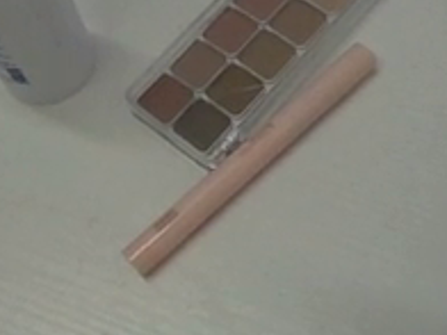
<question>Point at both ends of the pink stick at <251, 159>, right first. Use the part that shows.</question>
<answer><370, 50> and <133, 267></answer>
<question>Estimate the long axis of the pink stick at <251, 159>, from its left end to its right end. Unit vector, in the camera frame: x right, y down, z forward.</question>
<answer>[0.73, -0.66, 0.18]</answer>
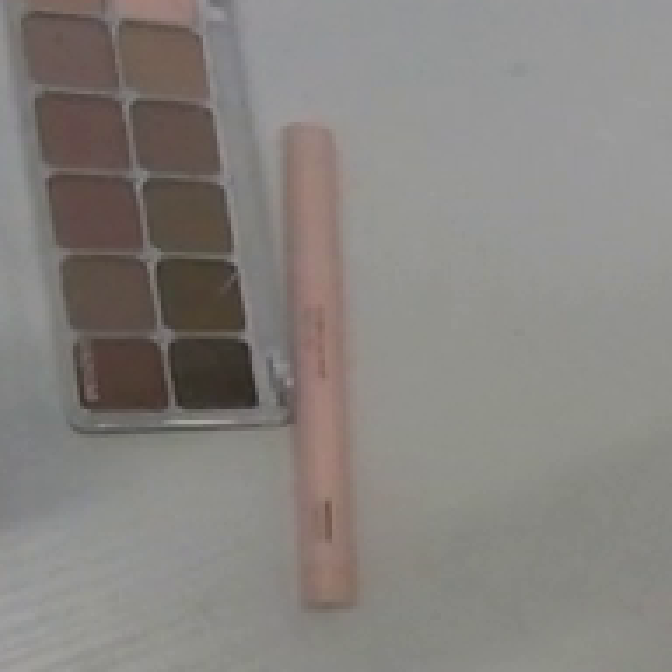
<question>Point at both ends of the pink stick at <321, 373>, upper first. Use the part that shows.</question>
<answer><311, 123> and <331, 607></answer>
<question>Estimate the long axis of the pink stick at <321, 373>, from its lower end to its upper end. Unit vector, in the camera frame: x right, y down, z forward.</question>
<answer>[0.00, -0.94, 0.34]</answer>
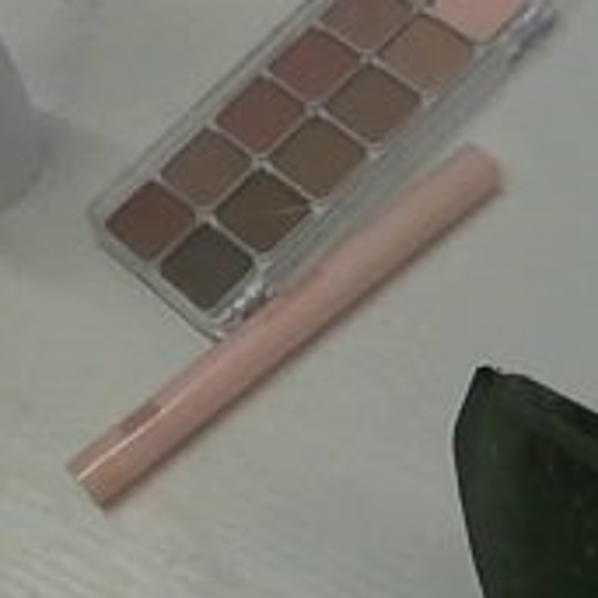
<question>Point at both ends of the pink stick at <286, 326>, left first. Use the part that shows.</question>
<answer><84, 490> and <493, 157></answer>
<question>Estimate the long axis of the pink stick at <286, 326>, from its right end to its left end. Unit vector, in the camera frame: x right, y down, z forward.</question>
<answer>[-0.75, 0.62, -0.23]</answer>
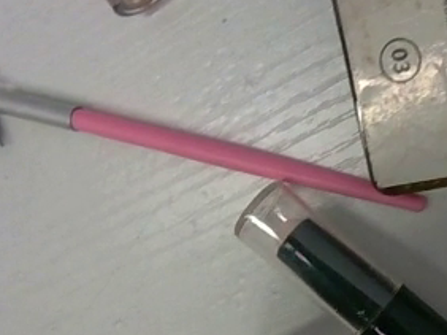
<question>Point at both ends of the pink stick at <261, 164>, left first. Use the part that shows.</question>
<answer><72, 116> and <425, 205></answer>
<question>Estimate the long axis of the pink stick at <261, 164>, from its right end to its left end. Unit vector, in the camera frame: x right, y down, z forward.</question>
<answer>[-0.90, -0.21, 0.38]</answer>
